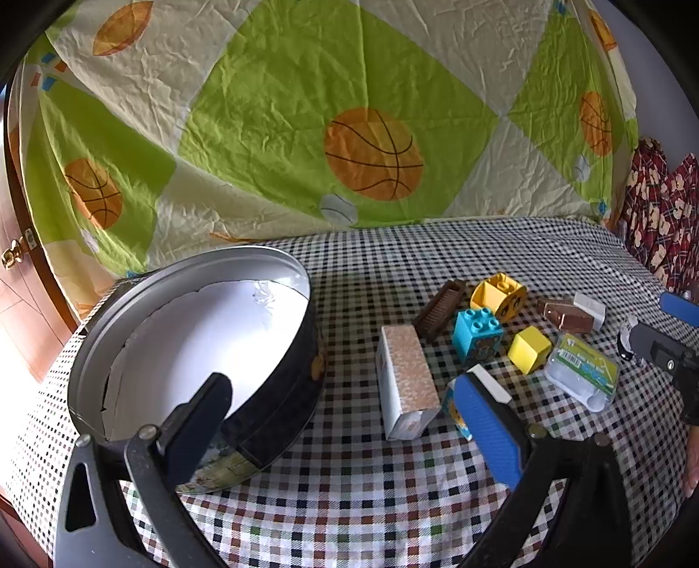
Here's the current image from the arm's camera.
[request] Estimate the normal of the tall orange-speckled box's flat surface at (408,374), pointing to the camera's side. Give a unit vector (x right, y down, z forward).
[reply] (-0.02, -0.83, -0.55)
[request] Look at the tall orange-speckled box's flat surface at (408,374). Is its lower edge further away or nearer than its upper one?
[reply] nearer
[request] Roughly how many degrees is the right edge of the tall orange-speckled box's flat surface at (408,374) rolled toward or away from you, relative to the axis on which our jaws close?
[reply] toward me by 3 degrees
